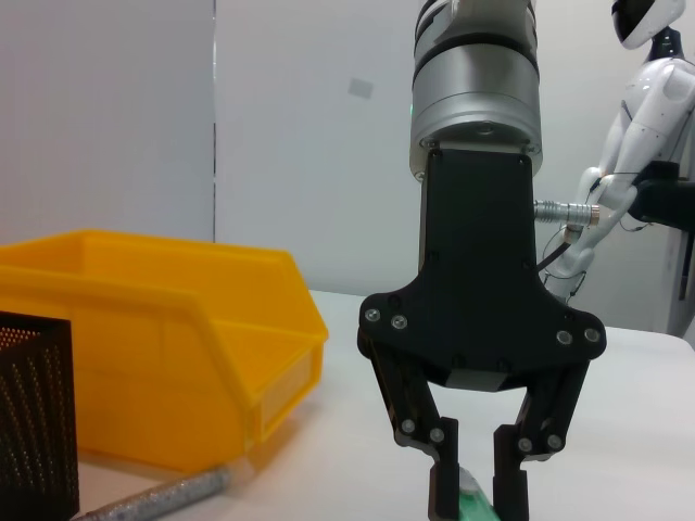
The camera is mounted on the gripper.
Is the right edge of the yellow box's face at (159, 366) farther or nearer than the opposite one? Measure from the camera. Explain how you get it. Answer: Normal (right, down, forward): x=-0.31, y=0.28, z=-0.91
Result: nearer
